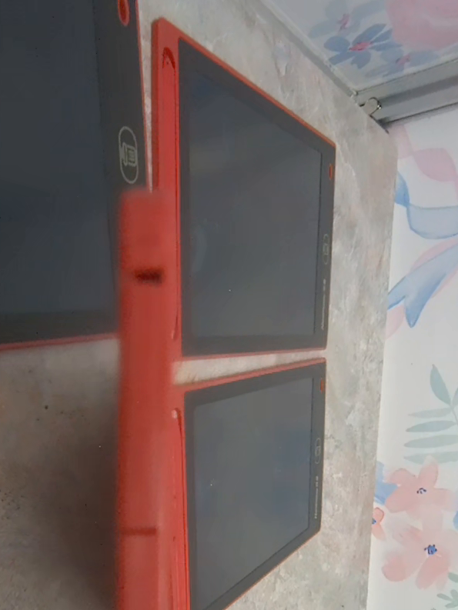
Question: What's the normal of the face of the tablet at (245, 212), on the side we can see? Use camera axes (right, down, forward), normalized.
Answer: (0.86, -0.05, -0.50)

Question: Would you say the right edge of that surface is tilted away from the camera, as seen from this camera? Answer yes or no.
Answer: yes

